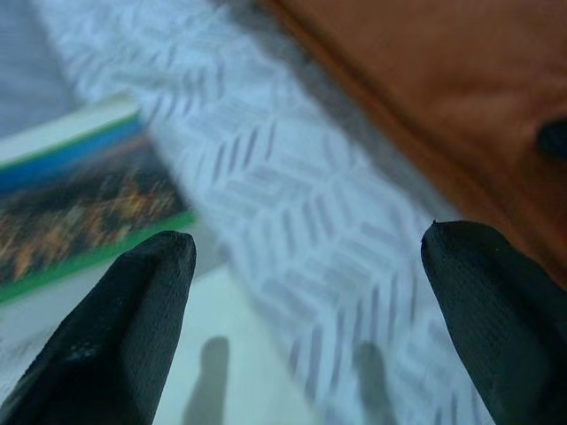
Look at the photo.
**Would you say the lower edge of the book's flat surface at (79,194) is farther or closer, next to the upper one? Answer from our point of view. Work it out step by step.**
Normal (right, down, forward): (0.19, -0.50, -0.84)
Result: Closer

